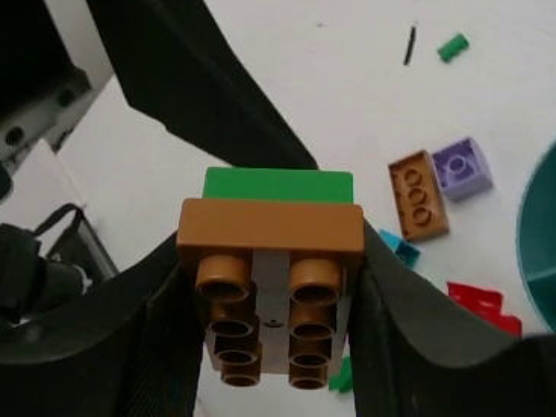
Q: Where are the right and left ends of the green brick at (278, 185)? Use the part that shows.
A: (352, 187) and (203, 183)
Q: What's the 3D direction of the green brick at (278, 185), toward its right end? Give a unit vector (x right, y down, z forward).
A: [1.00, 0.03, 0.01]
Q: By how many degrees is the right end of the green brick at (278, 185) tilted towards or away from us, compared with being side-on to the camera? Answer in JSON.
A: {"direction": "away", "degrees": 1}
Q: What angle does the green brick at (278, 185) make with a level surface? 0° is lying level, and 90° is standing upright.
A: 38°
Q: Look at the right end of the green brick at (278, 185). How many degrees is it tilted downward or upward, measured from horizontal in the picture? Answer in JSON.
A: {"direction": "down", "degrees": 2}
